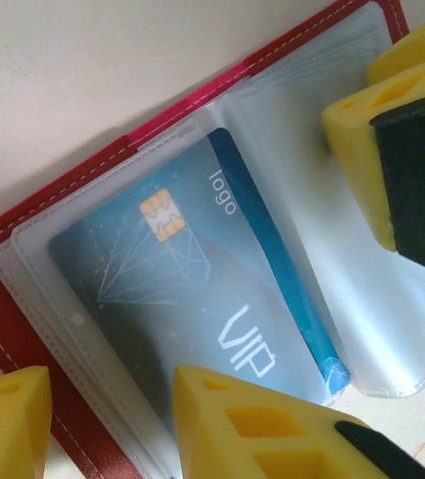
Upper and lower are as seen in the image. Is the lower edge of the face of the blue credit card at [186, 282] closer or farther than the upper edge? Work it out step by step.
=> Normal (right, down, forward): (0.50, 0.10, -0.86)
Result: Farther
